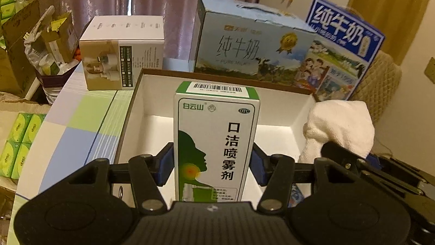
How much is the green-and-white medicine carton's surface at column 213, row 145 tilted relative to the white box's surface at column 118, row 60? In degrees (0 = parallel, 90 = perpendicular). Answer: 36°
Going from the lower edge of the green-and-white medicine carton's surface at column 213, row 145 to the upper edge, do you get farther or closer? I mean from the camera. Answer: closer
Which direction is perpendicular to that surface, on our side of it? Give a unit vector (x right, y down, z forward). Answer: x=0.01, y=0.34, z=-0.94
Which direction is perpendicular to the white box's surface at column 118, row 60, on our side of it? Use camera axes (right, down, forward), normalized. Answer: x=0.25, y=0.77, z=-0.58
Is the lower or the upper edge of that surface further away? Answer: the lower edge
